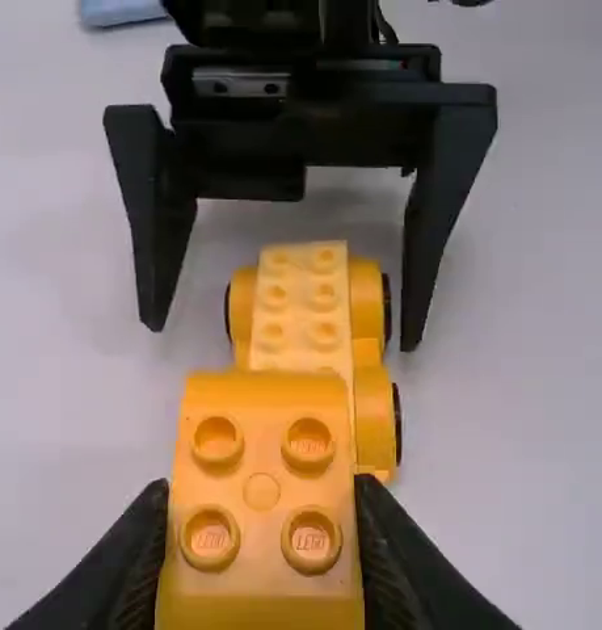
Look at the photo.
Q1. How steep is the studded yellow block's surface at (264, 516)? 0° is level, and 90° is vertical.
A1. 8°

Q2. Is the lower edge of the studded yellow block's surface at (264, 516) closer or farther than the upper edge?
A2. closer

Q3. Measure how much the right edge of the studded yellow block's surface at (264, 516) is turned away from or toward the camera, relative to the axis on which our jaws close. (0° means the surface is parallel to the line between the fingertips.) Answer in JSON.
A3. {"direction": "toward", "degrees": 2}

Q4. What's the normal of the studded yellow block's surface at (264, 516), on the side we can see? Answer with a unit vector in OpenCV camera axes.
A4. [0.02, -0.54, -0.84]

